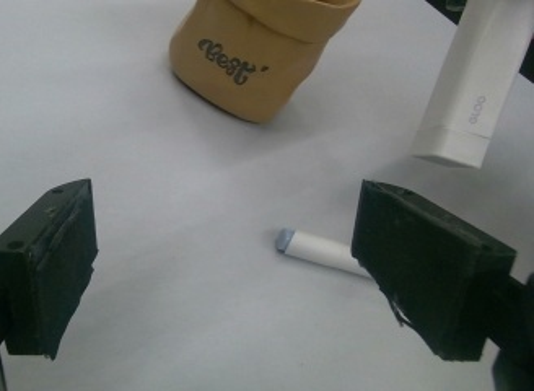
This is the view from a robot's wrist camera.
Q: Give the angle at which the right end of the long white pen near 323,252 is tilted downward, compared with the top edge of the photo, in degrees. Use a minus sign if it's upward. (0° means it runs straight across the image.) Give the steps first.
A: Ends: right 372,270; left 277,236
Result: 20
